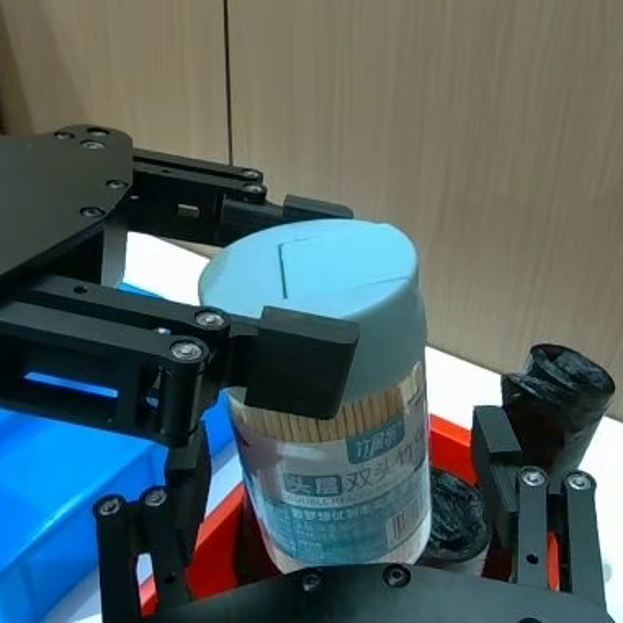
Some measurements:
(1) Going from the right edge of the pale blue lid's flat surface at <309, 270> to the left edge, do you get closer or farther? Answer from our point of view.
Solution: Farther.
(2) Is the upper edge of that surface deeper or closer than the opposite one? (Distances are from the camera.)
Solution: Deeper.
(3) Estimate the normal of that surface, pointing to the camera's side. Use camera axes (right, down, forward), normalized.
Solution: (-0.12, -0.82, -0.55)
